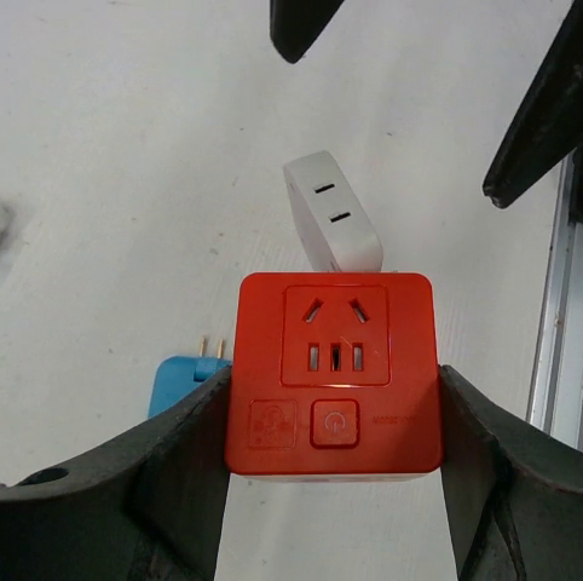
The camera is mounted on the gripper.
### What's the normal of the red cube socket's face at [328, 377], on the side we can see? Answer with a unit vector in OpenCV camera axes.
[-0.11, -0.42, -0.90]

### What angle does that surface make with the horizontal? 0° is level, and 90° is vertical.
10°

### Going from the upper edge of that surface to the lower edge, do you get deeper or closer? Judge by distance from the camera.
Closer

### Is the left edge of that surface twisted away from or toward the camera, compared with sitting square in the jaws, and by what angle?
1° toward the camera

